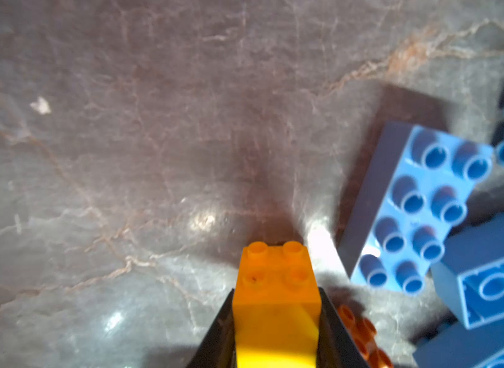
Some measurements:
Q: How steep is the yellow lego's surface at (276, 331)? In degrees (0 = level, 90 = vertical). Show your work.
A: Normal (right, down, forward): (-0.11, 0.22, -0.97)
Up: (-0.08, 0.34, -0.94)
Result: 8°
